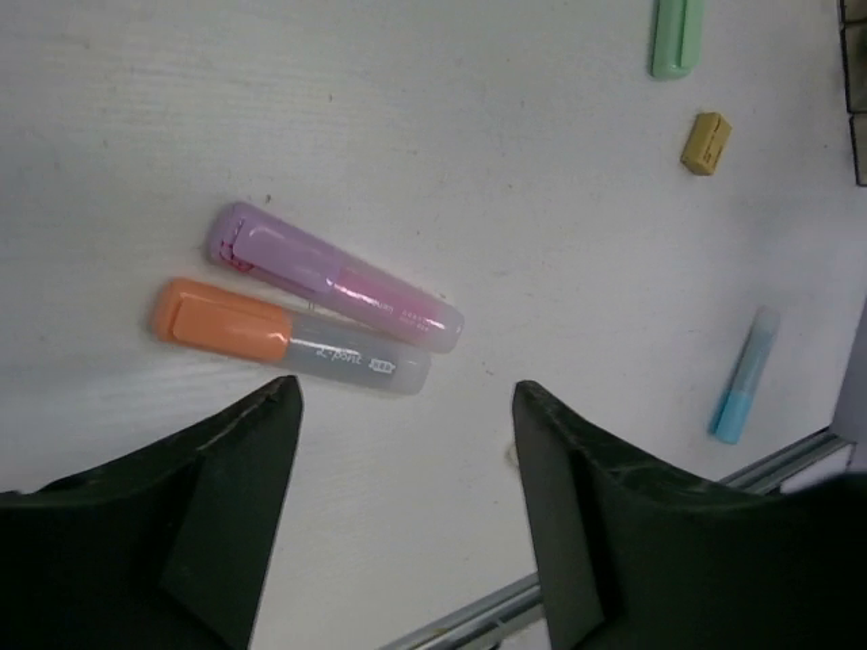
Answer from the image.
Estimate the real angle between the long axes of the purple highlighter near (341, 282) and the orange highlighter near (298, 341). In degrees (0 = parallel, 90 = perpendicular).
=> 5°.
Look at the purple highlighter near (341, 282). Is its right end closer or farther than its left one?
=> Farther.
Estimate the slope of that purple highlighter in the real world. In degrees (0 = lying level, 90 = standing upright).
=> 3°.
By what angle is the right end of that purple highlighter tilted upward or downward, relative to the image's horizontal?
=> Down by 26°.
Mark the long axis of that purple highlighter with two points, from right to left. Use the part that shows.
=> (457, 338) and (216, 221)
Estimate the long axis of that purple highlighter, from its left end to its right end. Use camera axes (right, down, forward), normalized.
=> x=0.67, y=0.33, z=0.66
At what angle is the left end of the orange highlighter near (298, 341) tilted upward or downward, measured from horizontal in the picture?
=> Up by 15°.
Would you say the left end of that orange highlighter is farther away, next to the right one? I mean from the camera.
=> No.
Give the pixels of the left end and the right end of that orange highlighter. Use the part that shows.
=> (155, 304) and (427, 375)
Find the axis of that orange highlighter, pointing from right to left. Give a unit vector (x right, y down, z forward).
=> x=-0.70, y=-0.24, z=-0.68
